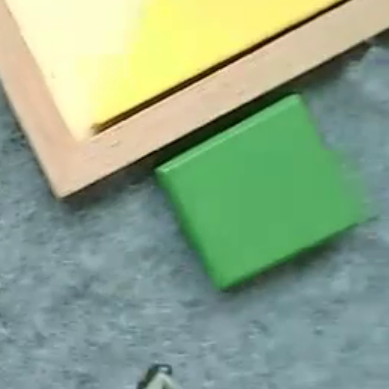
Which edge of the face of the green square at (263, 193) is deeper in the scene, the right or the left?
right

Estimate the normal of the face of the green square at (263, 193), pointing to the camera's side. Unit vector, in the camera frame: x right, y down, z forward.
x=0.21, y=0.02, z=-0.98

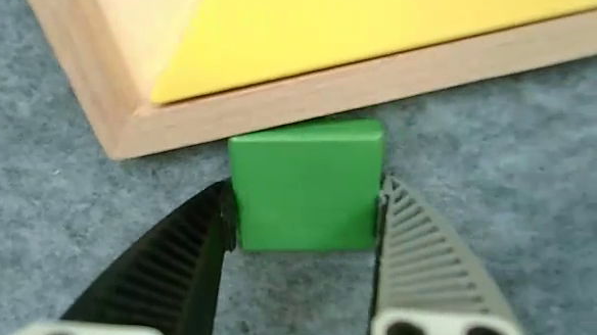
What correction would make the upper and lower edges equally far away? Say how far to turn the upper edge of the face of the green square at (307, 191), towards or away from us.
turn it away from us by 37 degrees

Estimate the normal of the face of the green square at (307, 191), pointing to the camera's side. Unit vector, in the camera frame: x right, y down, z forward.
x=0.00, y=0.56, z=-0.83

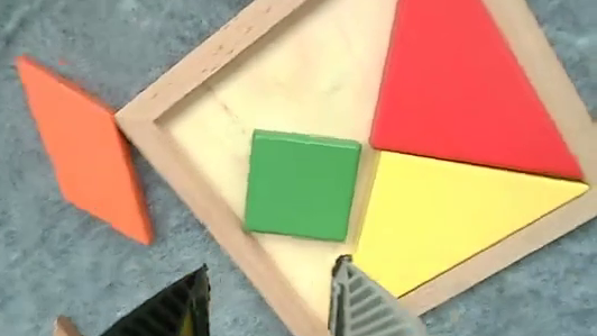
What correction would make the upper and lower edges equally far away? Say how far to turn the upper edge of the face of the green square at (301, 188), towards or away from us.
turn it away from us by 18 degrees

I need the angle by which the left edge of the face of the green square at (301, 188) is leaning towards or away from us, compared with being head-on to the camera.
towards by 2 degrees

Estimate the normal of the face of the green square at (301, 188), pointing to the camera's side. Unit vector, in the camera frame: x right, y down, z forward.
x=0.03, y=0.27, z=-0.96

